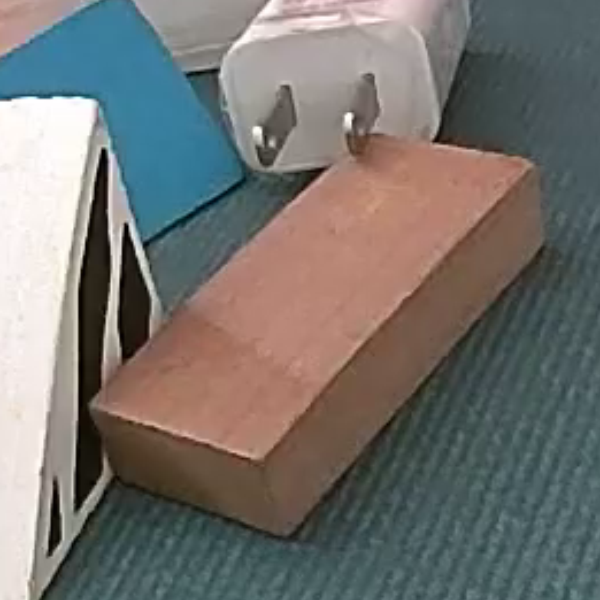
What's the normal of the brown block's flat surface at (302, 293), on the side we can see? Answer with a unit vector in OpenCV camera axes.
x=-0.22, y=-0.76, z=-0.61

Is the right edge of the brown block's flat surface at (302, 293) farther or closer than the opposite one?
Closer.

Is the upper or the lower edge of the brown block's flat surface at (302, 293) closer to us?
Lower.

